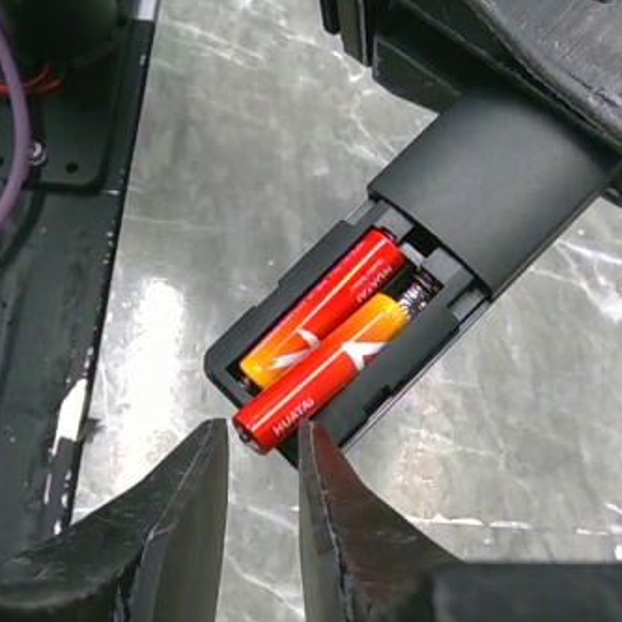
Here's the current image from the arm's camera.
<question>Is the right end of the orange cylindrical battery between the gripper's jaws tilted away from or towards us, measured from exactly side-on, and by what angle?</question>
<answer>8 degrees away.</answer>
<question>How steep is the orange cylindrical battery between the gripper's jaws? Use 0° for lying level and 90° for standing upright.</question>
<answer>9 degrees.</answer>
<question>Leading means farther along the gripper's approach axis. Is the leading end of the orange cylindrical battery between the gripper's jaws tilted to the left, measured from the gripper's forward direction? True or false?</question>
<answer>False.</answer>
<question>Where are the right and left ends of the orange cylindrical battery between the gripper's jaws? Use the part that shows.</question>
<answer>column 394, row 241 and column 248, row 378</answer>
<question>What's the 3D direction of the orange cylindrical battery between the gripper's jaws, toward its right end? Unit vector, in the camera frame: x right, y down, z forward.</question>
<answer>(0.73, -0.68, 0.13)</answer>
